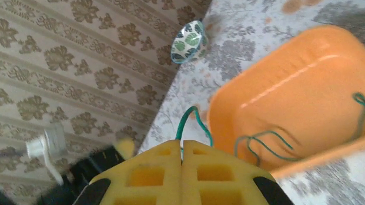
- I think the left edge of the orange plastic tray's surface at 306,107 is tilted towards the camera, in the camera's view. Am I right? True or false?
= False
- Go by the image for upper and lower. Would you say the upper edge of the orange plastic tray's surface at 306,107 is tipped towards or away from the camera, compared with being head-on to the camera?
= Away
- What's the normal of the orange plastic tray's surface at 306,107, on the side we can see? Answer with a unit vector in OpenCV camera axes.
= [-0.75, -0.30, -0.58]
